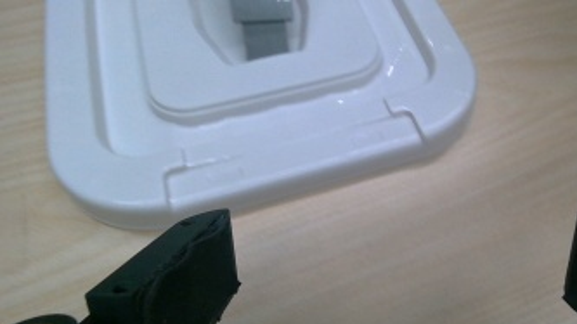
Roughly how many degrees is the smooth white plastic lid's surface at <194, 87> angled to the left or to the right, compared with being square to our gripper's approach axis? 6° to the right
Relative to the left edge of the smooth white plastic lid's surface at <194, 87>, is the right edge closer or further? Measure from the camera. Closer
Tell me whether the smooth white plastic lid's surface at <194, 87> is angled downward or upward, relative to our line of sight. Upward
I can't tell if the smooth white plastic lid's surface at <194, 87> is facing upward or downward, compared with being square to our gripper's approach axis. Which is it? Upward
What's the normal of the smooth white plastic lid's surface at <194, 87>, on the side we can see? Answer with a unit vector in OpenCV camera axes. x=-0.11, y=-0.55, z=-0.83
